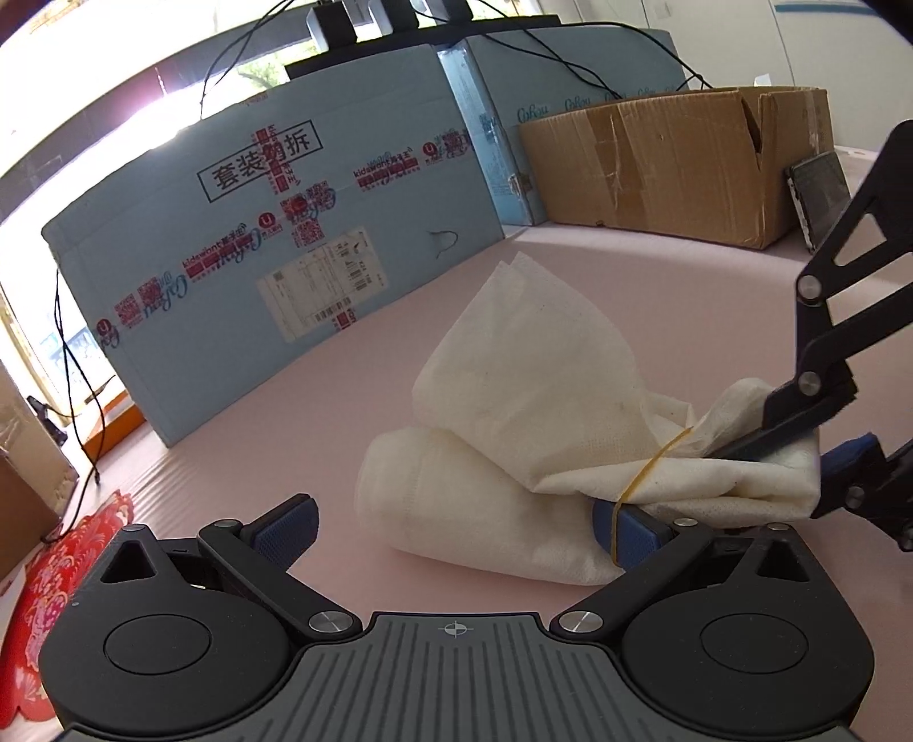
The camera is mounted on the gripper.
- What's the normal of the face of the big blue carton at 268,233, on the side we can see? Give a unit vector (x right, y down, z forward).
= [0.51, 0.24, -0.82]
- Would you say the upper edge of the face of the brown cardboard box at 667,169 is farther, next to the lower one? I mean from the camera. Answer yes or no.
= no
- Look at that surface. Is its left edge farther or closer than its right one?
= farther
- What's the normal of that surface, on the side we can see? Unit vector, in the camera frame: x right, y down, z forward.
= [-0.80, 0.55, -0.23]
